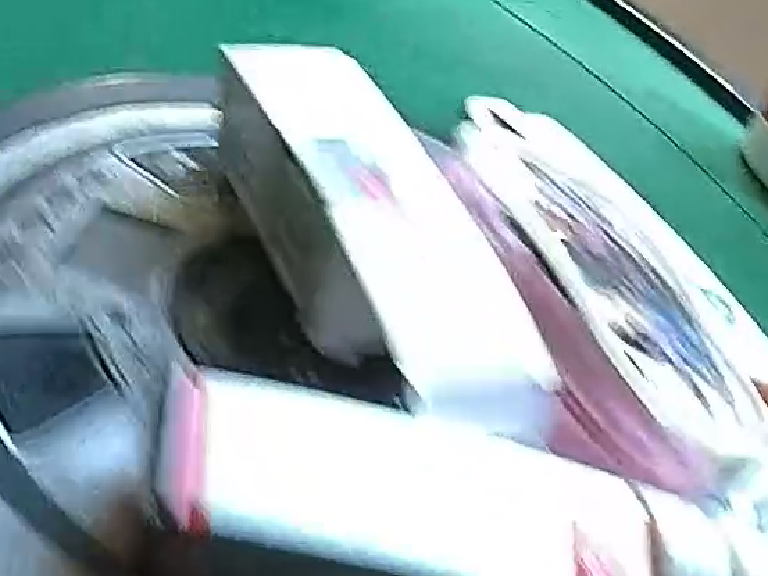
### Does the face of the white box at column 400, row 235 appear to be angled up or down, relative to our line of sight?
Up

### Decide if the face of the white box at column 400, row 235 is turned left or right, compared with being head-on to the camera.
Right

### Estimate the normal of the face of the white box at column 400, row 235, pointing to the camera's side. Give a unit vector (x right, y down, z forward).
(0.29, -0.71, -0.65)

